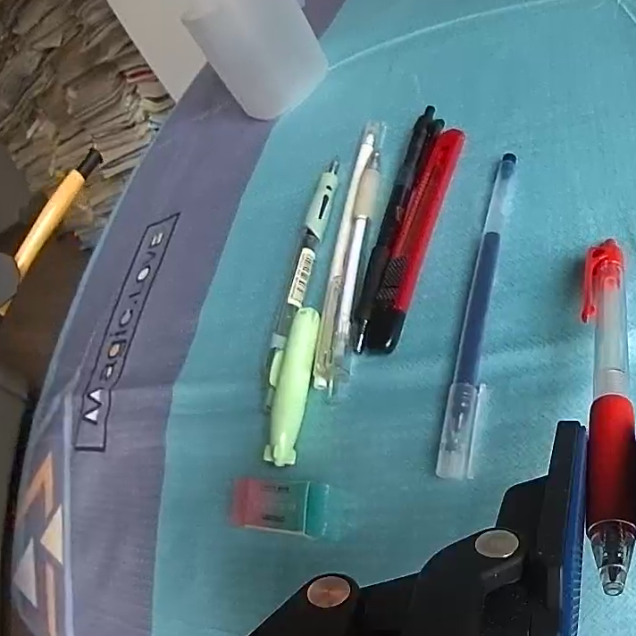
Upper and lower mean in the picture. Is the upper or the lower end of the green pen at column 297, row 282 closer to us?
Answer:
Lower.
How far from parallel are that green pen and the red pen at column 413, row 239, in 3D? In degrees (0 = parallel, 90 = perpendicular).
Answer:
6°.
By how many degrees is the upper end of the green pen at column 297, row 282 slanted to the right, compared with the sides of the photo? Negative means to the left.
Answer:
17
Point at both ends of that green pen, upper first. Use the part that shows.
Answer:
column 338, row 161 and column 265, row 406
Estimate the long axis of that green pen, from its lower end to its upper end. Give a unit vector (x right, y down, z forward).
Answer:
[0.23, -0.86, 0.47]
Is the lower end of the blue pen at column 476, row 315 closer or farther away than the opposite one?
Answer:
Closer.
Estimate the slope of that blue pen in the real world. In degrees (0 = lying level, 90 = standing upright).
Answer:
1°.
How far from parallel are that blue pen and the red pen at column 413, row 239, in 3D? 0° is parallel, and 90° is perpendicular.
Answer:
2°.
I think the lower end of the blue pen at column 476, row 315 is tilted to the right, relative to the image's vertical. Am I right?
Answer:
No.
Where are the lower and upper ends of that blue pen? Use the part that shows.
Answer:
column 450, row 478 and column 510, row 153
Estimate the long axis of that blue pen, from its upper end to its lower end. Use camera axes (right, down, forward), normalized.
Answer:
[-0.29, 0.87, -0.40]
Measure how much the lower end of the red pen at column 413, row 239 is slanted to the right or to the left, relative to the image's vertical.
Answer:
19° left.
